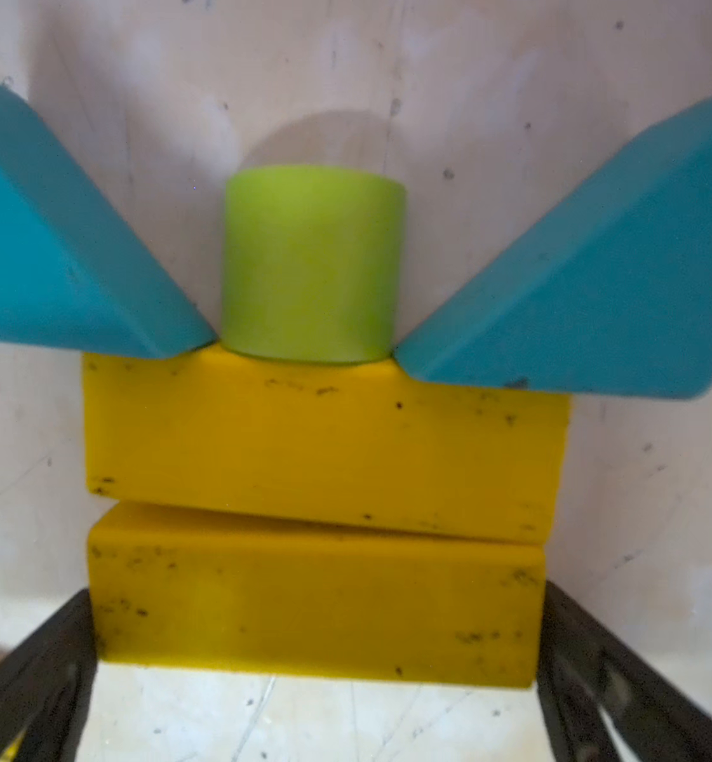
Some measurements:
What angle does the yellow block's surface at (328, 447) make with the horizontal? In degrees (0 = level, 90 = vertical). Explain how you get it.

Normal (right, down, forward): x=0.04, y=0.21, z=-0.98
Up: x=0.04, y=0.19, z=-0.98
Result: 1 degree

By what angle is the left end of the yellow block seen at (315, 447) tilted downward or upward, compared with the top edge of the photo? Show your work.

Ends: left (73, 421); right (568, 474)
Result: 6 degrees up

